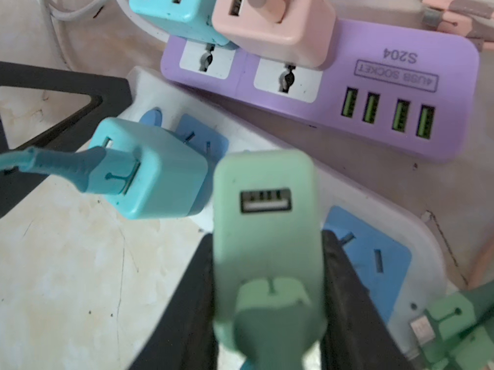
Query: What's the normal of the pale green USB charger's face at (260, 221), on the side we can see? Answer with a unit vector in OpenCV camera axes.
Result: (-0.02, 0.11, -0.99)
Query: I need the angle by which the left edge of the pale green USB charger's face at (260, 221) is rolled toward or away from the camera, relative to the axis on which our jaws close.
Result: 2 deg toward
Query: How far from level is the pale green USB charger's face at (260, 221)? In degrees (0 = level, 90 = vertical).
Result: 25 deg
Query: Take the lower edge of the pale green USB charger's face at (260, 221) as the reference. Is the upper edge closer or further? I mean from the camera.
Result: Closer
